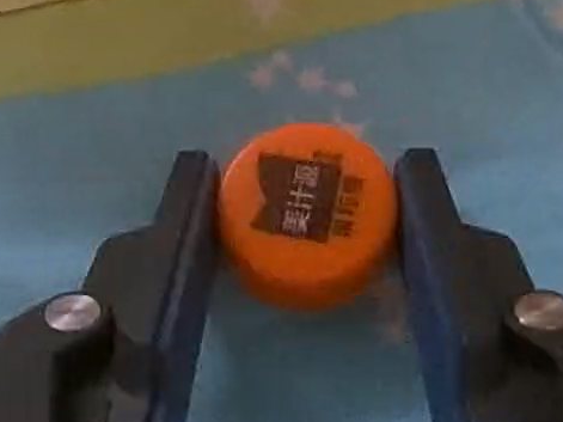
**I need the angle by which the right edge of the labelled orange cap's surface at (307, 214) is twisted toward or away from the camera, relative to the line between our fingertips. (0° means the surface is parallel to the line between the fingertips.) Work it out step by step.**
Normal (right, down, forward): x=-0.03, y=-0.36, z=-0.93
Line between the fingertips: x=1.00, y=0.01, z=-0.02
Result: toward by 1°

